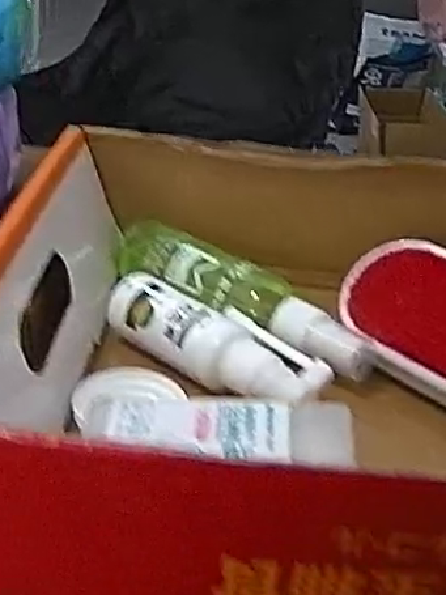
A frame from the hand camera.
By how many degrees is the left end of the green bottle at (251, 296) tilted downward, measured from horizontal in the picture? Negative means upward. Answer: -28
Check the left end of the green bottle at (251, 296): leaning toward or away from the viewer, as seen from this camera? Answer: away from the viewer
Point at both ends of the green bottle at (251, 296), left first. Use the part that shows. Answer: (126, 231) and (375, 361)
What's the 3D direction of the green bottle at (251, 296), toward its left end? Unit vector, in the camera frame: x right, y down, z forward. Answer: [-0.78, -0.42, 0.47]
